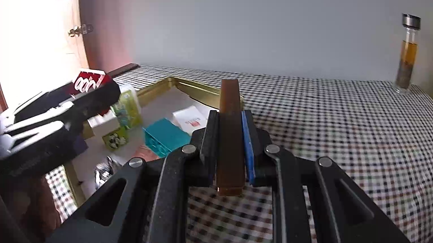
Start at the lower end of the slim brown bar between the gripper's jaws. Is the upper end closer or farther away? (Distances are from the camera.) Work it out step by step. Ends: upper (229, 79); lower (231, 196)
Axis, lower to upper (right, down, forward): x=0.04, y=-0.80, z=0.59
Result: farther away
